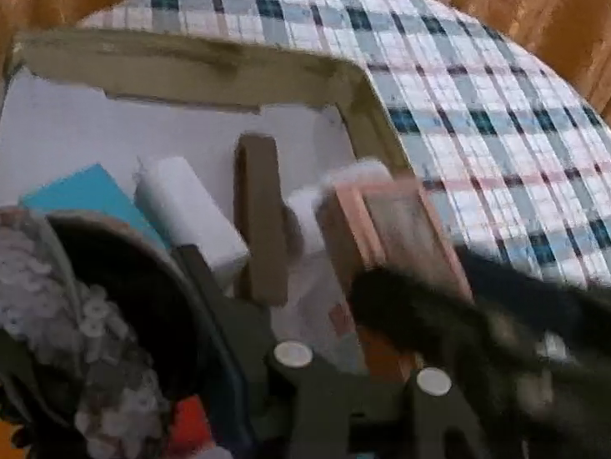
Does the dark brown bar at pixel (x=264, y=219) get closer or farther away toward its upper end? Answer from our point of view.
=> farther away
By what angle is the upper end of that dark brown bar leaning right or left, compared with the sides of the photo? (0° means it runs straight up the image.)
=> 8 deg left
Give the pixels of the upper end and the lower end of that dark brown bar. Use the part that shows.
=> (x=249, y=132) and (x=274, y=307)
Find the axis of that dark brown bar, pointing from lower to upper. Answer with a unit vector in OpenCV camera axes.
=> [-0.18, -0.81, 0.56]
